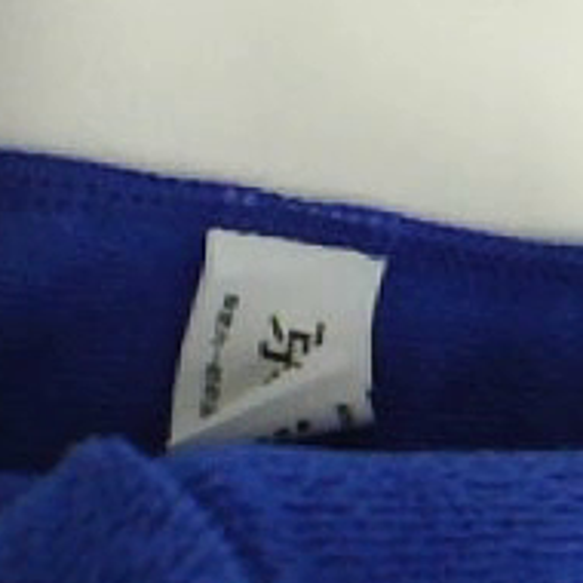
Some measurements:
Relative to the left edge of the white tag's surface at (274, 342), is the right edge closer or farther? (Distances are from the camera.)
Farther

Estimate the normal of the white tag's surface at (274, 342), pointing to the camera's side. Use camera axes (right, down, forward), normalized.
x=0.43, y=0.00, z=-0.90

